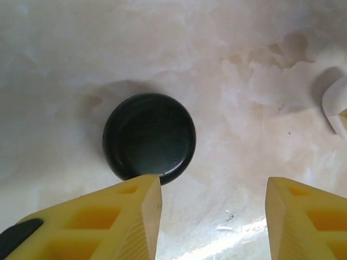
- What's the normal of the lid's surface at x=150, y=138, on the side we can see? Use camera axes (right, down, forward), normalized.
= x=0.33, y=0.00, z=-0.94
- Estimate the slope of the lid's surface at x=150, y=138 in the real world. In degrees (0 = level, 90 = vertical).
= 0 degrees.
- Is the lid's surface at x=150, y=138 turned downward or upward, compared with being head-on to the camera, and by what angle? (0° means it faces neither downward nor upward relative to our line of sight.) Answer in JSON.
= {"direction": "down", "degrees": 2}
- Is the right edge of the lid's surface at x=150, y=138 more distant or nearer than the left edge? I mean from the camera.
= More distant.
